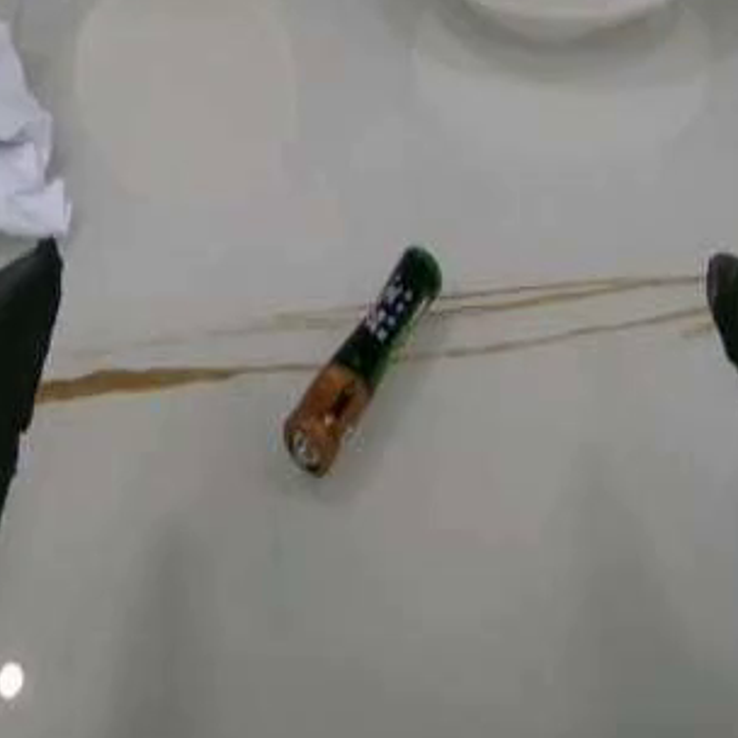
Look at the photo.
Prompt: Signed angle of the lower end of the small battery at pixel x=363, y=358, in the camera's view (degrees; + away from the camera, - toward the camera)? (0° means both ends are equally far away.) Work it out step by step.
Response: Ends: lower x=295, y=461; upper x=431, y=254
Axis, upper to lower (right, down, forward): x=-0.56, y=0.65, z=-0.52
Result: -32

